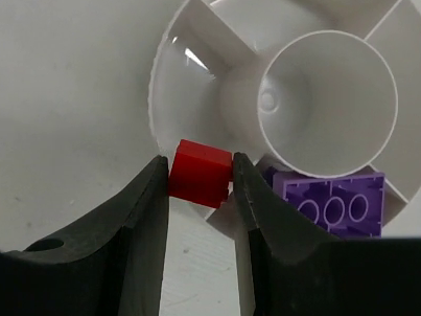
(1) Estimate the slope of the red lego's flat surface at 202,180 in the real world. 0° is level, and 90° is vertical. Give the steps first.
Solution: Normal (right, down, forward): (-0.03, 0.28, -0.96)
Up: (0.14, 0.15, -0.98)
Result: 13°
